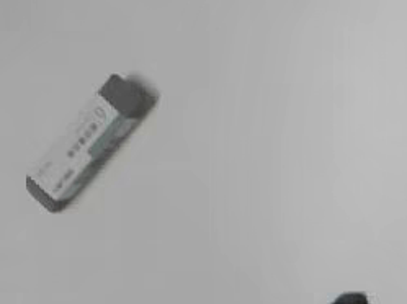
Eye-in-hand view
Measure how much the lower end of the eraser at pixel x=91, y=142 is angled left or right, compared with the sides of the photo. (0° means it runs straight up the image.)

40° left

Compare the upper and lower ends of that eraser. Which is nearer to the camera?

Upper

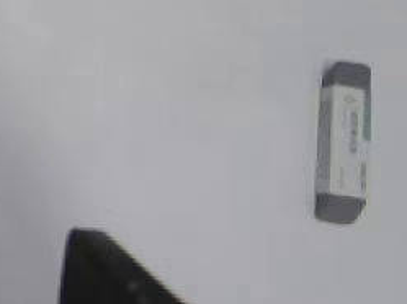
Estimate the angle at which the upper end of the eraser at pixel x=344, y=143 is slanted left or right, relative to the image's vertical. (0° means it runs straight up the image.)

4° right

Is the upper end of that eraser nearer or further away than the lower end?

Further away

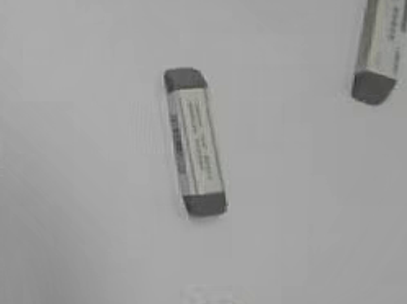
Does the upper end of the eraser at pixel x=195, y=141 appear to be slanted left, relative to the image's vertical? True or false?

True

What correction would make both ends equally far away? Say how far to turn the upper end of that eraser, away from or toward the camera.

Turn it 8° toward the camera

